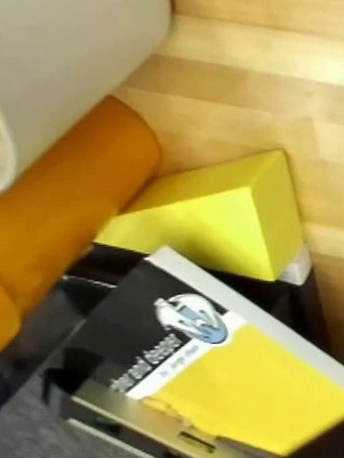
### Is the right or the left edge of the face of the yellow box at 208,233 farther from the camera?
left

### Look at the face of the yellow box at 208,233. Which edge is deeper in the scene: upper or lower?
lower

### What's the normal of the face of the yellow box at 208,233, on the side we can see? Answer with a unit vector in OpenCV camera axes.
[-0.55, 0.63, -0.54]

